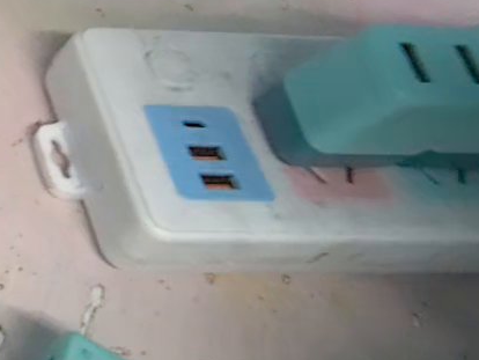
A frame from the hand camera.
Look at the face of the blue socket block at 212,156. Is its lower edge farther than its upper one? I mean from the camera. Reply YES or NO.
NO
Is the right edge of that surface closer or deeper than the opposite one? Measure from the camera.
deeper
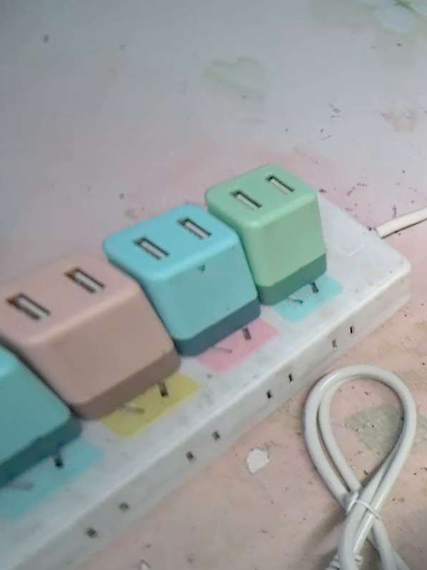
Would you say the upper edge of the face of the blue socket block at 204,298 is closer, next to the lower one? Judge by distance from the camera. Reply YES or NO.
YES
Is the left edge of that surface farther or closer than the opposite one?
closer
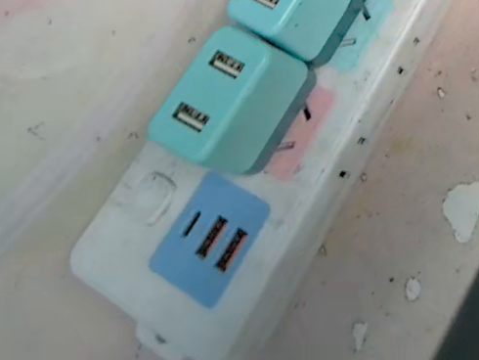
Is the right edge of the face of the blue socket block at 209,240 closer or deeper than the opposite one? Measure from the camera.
closer
